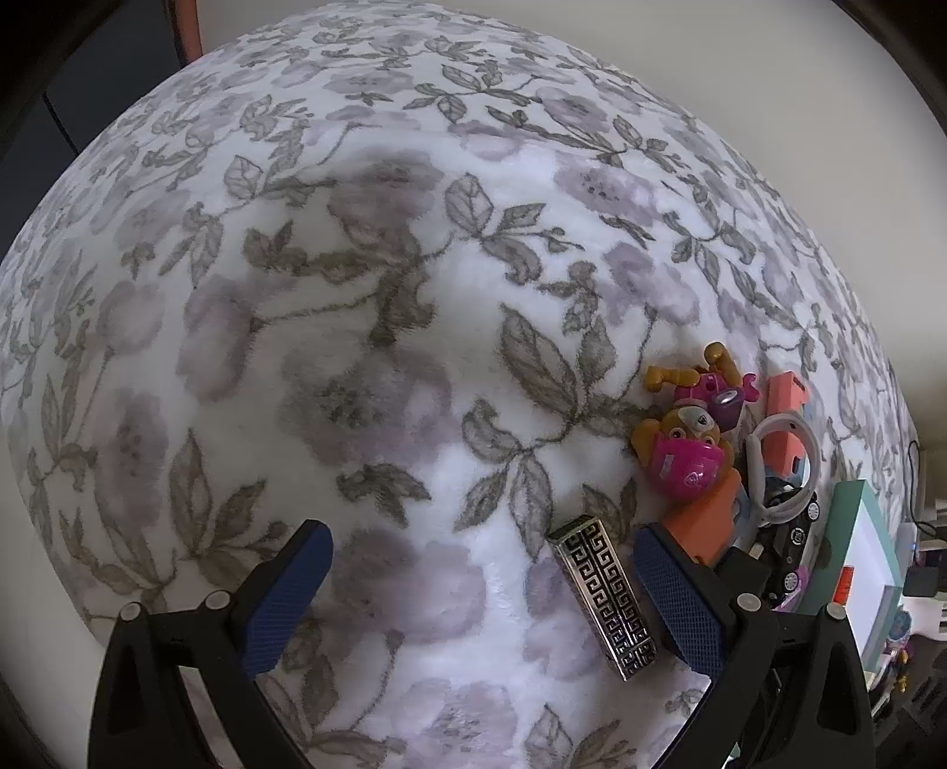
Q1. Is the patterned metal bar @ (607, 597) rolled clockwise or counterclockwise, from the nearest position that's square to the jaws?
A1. Counterclockwise.

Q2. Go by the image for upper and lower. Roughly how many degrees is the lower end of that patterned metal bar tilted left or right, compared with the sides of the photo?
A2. 24 degrees right.

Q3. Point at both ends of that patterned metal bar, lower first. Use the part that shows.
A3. (640, 674) and (571, 520)

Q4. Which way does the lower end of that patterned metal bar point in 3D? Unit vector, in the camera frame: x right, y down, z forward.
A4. x=0.43, y=0.88, z=-0.21

